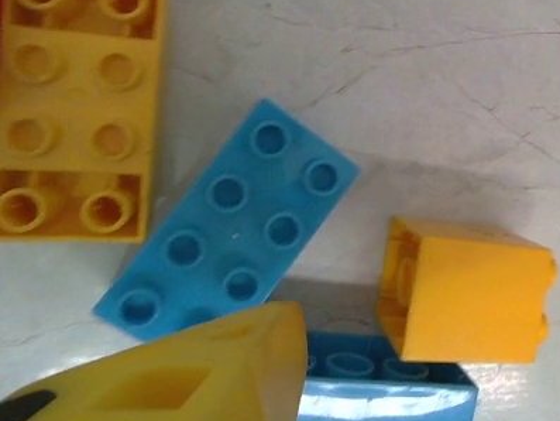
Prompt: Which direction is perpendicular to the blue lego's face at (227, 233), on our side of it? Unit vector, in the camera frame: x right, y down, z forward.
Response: x=0.08, y=0.12, z=-0.99

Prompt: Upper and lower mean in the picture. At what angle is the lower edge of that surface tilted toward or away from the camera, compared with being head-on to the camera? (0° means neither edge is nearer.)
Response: 9 degrees away from the camera

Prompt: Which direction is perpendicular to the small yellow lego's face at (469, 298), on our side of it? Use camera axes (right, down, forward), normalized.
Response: x=0.05, y=0.16, z=-0.99

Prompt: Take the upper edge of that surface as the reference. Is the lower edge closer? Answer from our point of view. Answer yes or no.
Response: no

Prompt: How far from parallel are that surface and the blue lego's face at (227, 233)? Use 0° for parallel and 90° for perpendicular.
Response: 2 degrees

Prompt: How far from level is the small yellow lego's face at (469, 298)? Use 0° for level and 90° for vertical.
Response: 0 degrees

